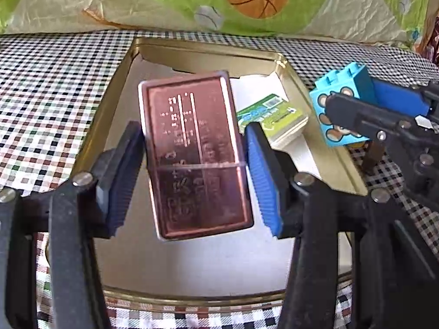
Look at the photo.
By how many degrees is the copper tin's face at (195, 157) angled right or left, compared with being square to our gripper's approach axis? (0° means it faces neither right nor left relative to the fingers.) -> left by 1°
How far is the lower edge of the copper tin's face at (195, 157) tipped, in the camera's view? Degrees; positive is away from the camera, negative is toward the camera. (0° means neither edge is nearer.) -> -1
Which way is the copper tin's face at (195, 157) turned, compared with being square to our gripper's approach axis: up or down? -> up
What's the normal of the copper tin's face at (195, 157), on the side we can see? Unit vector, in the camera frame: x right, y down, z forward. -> (0.09, 0.00, -1.00)
